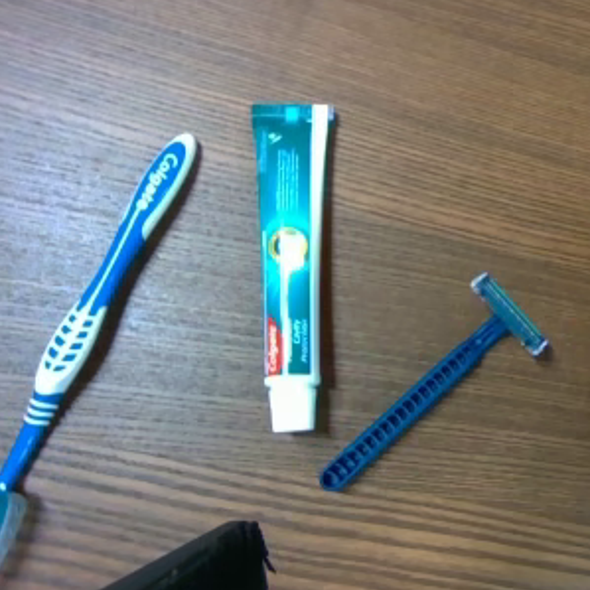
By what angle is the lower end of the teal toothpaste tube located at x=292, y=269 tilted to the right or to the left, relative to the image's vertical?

Left by 1°

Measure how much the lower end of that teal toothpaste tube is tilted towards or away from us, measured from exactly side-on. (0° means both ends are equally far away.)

Towards by 18°

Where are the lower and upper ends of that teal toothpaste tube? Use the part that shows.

x=290, y=431 and x=295, y=101

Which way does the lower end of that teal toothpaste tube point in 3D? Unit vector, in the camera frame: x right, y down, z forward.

(-0.02, 0.97, -0.25)

